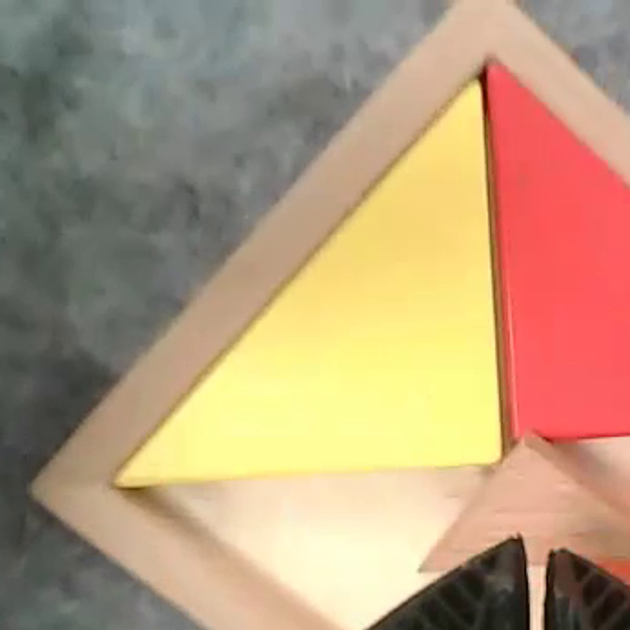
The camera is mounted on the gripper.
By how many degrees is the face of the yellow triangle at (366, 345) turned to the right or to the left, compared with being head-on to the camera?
11 deg left.
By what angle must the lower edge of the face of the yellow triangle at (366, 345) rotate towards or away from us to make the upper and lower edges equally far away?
0 deg.
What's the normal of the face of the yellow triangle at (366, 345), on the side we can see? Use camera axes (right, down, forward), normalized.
x=-0.24, y=-0.04, z=-0.97
